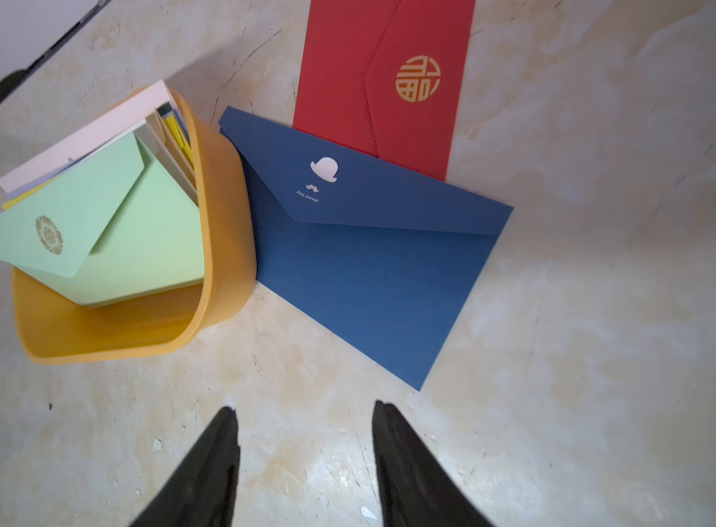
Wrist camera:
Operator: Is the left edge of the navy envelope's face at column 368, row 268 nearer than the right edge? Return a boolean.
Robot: False
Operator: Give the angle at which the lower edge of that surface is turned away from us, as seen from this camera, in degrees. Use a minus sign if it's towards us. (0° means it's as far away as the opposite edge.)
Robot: 3
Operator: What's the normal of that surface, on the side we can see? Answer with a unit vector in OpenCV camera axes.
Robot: (-0.28, 0.03, -0.96)
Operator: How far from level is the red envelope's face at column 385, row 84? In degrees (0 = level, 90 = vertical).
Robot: 1°.
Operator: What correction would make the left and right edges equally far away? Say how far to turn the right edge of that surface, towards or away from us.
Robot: Turn it away from us by 15°.
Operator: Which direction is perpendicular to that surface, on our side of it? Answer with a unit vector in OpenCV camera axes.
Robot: (-0.28, 0.00, -0.96)
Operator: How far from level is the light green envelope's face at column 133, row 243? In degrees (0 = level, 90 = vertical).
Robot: 51°.
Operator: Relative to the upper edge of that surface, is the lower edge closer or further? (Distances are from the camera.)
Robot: Further.
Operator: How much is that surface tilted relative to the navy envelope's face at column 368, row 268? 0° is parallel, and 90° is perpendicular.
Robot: 50°.
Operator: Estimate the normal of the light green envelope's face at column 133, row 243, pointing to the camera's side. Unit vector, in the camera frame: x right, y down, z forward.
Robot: (0.00, 0.76, -0.65)
